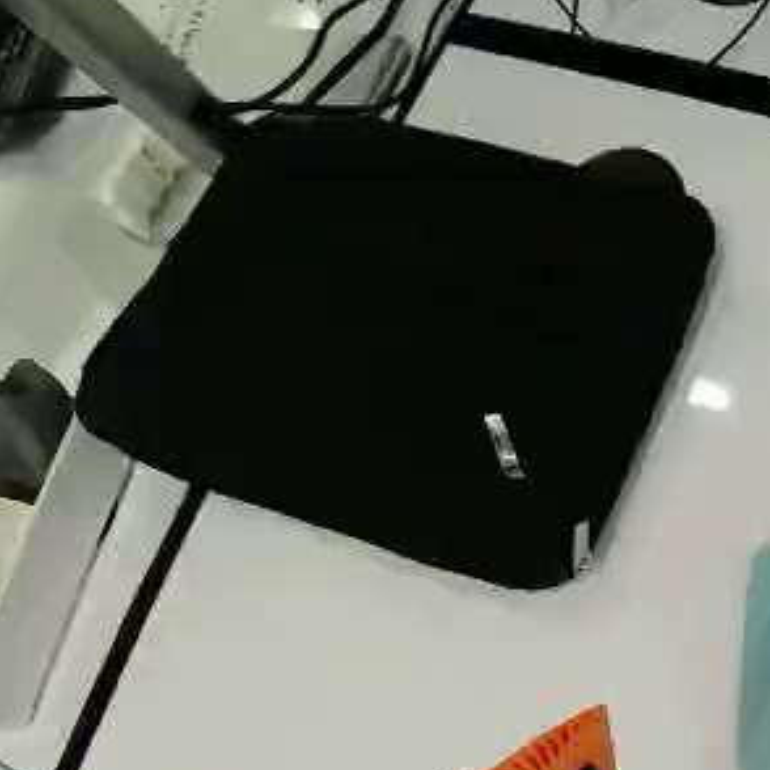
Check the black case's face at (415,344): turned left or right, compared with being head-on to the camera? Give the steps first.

Normal (right, down, forward): (-0.55, -0.40, -0.74)
Result: Left

